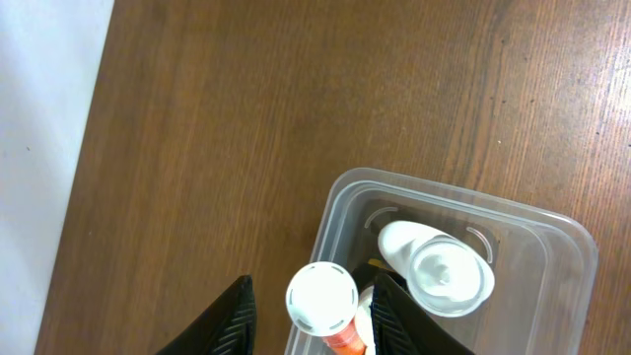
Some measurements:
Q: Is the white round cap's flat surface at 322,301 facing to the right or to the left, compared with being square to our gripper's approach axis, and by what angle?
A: 11° left
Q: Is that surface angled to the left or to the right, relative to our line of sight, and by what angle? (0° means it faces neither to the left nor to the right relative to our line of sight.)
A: 8° left
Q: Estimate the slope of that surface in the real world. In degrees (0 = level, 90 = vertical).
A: 9°
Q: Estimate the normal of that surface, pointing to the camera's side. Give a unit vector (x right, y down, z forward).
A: (-0.15, -0.18, -0.97)
